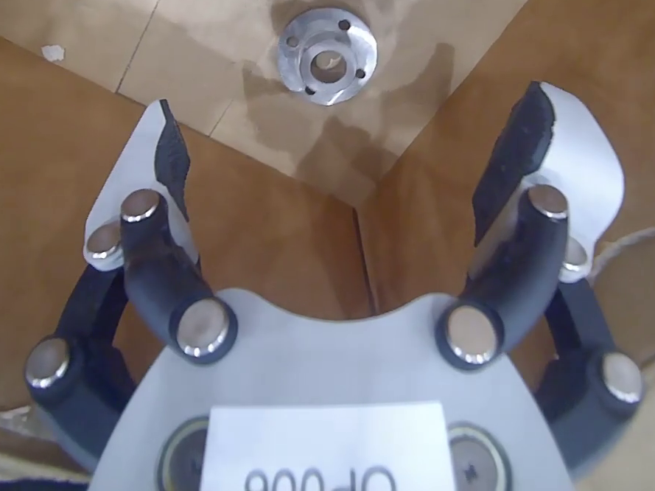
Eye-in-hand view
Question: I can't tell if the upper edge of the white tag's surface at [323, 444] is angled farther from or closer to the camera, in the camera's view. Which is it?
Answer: farther

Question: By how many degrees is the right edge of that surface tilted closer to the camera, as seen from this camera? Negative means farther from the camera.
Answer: 1

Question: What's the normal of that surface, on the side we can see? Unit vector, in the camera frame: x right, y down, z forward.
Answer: [-0.02, -0.54, -0.84]

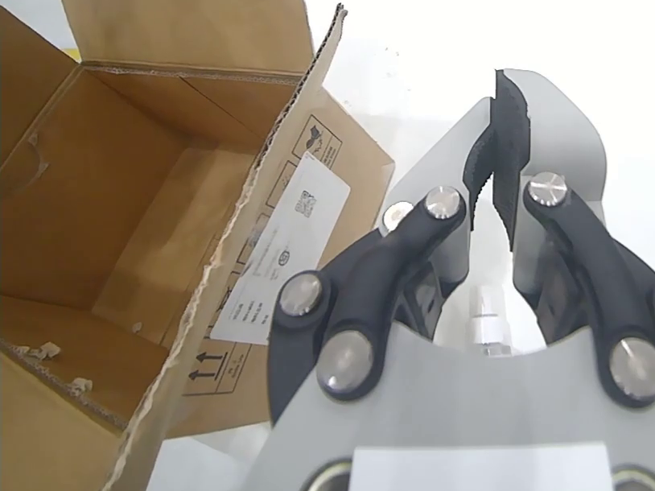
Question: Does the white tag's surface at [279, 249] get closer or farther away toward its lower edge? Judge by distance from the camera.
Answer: farther away

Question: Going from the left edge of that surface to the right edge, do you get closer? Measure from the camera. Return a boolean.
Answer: false

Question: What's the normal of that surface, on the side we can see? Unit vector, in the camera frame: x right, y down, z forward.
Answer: [0.80, 0.29, -0.53]

